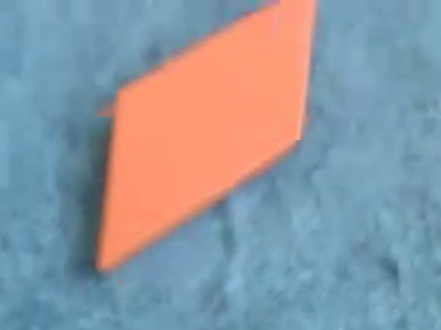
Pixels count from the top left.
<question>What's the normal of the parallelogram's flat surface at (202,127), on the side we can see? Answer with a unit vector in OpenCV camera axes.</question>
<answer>[0.06, -0.23, -0.97]</answer>
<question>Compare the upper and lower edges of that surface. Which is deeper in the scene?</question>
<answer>upper</answer>
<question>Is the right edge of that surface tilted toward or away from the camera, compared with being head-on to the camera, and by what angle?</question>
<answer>away by 2°</answer>
